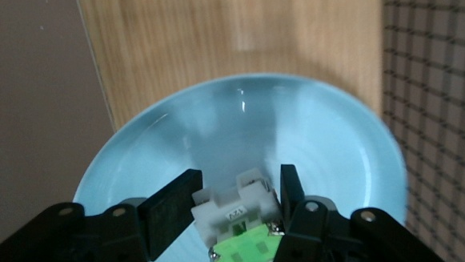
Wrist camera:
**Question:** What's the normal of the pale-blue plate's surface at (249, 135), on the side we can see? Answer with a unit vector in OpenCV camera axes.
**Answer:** x=0.08, y=0.50, z=-0.86

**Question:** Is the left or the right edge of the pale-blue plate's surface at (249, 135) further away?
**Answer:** the right edge

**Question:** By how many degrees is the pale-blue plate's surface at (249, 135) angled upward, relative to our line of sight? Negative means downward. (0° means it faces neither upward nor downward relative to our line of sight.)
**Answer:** -31

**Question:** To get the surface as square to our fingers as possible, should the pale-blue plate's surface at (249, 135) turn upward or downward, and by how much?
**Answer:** turn it 15 degrees upward

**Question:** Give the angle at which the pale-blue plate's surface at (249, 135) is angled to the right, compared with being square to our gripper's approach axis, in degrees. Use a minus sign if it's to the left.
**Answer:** 9

